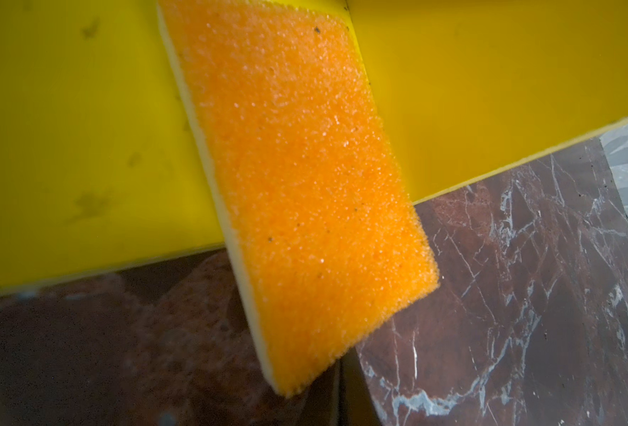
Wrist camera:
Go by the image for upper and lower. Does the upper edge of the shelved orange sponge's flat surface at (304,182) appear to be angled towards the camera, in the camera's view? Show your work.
Normal (right, down, forward): [0.40, -0.24, -0.89]
Result: No.

